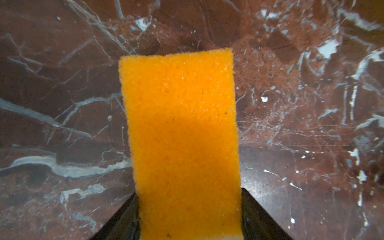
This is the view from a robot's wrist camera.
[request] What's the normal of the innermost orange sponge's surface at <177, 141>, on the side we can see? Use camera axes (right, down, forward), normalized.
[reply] x=0.11, y=0.04, z=-0.99
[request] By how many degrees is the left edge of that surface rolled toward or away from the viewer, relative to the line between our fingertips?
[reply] 5° toward
